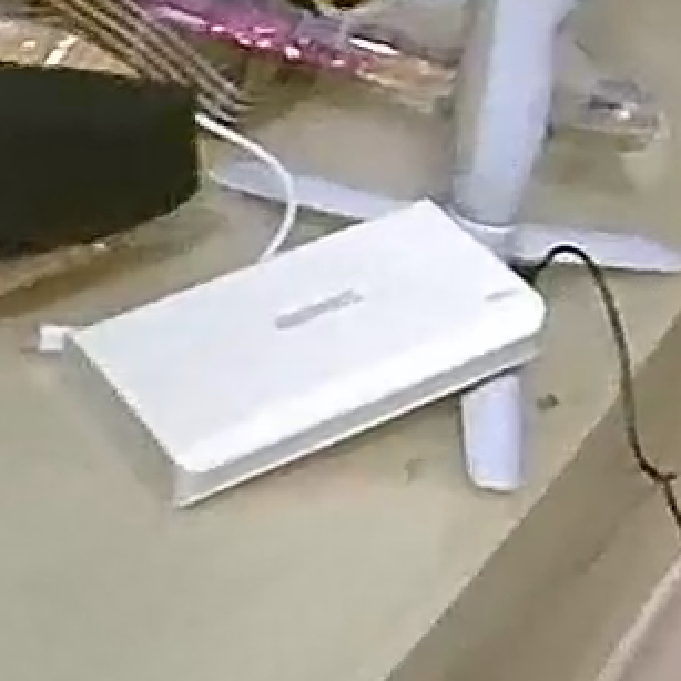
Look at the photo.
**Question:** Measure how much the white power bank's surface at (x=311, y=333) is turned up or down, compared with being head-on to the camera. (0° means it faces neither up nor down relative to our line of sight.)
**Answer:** up by 50 degrees

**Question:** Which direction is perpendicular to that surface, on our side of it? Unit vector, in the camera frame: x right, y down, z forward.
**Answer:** x=0.08, y=-0.76, z=-0.64

